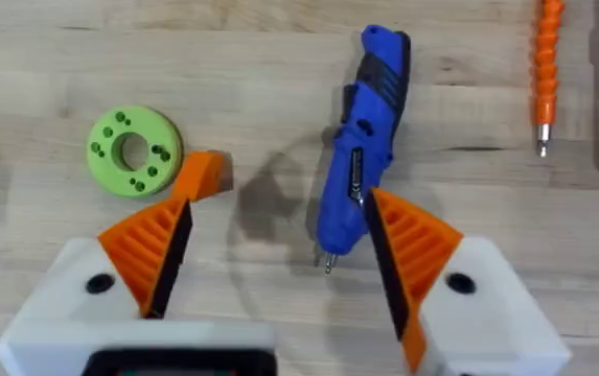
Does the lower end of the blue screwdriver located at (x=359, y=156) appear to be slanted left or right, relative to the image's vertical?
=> left
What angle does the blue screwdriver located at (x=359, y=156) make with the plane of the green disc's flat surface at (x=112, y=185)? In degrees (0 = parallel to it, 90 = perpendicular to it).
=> 3 deg
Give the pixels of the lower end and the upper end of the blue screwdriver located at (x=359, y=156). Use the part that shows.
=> (x=323, y=273) and (x=399, y=29)
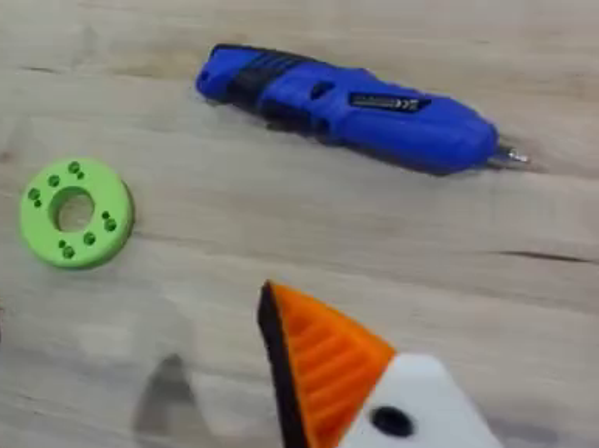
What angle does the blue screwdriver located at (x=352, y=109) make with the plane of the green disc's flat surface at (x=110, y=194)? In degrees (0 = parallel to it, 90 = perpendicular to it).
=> 2 deg
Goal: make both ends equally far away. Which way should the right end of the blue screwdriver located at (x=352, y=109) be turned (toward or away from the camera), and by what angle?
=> turn it 4 deg away from the camera
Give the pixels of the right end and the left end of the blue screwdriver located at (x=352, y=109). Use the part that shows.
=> (x=528, y=161) and (x=201, y=65)
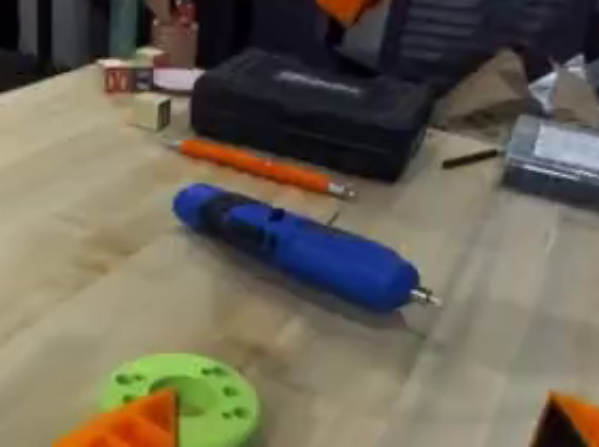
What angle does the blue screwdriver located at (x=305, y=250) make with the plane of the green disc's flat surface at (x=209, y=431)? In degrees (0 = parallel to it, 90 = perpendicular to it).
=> 3 deg
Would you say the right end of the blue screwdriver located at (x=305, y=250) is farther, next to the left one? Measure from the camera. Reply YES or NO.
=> NO
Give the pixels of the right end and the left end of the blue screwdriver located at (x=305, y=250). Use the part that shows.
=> (x=439, y=304) and (x=175, y=197)
